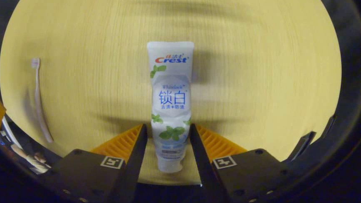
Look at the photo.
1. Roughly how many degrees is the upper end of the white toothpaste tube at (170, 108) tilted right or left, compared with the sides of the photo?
0 deg
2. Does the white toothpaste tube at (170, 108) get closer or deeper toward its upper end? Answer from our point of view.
Closer
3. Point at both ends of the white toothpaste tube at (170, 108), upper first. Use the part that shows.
(169, 41) and (170, 173)
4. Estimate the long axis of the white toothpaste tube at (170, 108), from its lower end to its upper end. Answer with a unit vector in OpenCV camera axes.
x=0.00, y=-0.96, z=-0.27
